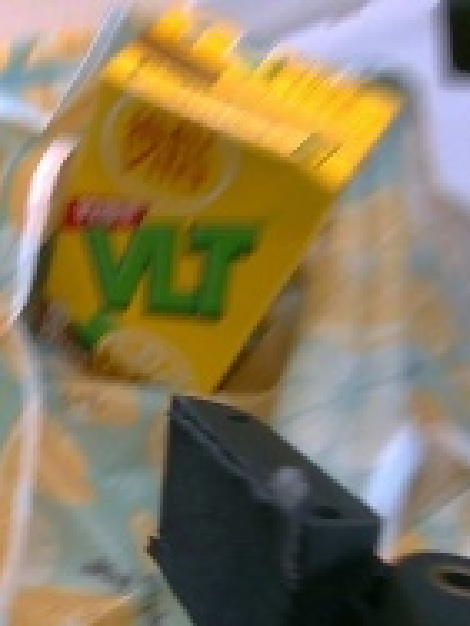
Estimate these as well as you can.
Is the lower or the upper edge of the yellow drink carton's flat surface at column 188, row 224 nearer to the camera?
upper
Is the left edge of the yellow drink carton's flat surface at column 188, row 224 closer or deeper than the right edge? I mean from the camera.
deeper
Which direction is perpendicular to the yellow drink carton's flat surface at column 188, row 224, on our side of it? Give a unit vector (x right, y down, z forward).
x=-0.32, y=0.55, z=-0.77
